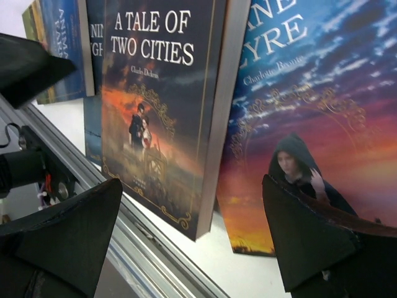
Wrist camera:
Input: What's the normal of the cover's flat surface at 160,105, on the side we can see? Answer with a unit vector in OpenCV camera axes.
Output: [-0.69, 0.19, -0.69]
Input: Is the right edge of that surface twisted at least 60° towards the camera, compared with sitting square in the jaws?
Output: No.
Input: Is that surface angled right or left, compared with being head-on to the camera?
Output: Left.
